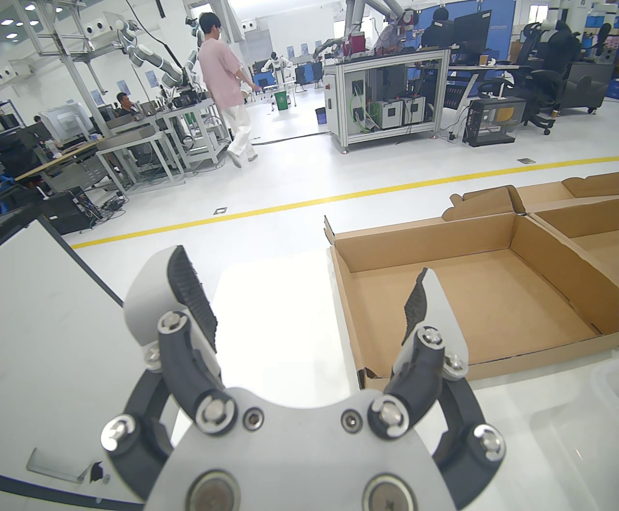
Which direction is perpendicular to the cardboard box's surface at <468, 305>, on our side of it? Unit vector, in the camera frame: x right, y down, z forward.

x=-0.16, y=-0.77, z=-0.62

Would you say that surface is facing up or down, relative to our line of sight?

Up

